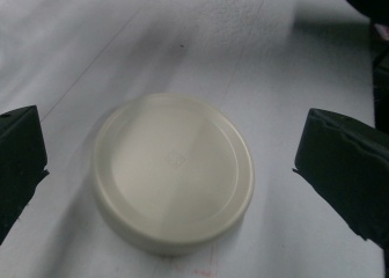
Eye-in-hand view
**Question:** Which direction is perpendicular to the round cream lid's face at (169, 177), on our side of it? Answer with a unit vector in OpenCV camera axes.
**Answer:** x=0.28, y=-0.50, z=-0.82

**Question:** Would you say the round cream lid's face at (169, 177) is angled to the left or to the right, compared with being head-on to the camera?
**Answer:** right

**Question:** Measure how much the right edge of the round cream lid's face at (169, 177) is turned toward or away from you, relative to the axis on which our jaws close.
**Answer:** away by 8 degrees

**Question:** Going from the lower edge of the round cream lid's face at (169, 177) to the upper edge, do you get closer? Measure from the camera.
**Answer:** no

